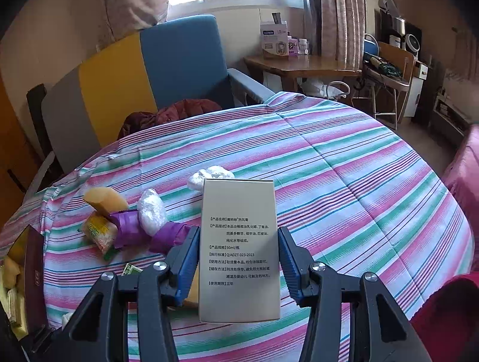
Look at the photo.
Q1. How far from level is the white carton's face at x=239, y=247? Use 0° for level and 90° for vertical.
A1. 16°.

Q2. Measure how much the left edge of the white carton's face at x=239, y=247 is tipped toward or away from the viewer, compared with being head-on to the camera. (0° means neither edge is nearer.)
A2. Toward the viewer by 1°.

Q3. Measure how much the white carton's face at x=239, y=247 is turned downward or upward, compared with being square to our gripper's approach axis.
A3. Upward by 44°.

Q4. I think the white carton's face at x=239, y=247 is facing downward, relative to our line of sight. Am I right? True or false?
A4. False.

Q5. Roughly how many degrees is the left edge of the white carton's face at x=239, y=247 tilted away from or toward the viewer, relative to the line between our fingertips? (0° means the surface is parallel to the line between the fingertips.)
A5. Toward the viewer by 1°.

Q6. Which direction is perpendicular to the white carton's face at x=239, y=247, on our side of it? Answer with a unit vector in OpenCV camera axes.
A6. (0.02, -0.49, -0.87)

